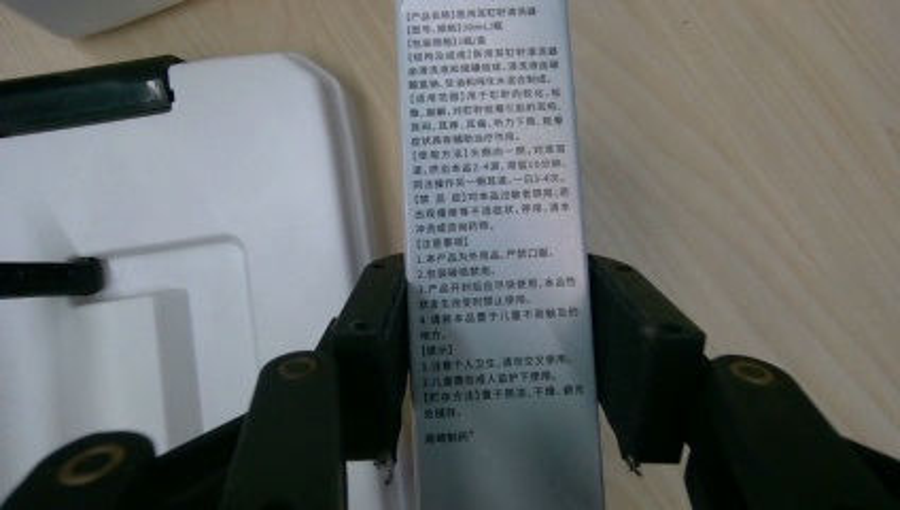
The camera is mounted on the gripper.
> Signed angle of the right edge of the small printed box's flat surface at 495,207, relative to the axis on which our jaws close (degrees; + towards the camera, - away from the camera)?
0
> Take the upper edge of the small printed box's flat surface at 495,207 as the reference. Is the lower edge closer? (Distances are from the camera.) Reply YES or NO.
YES
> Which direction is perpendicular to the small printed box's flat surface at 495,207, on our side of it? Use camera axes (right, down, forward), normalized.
(0.00, -0.09, -1.00)
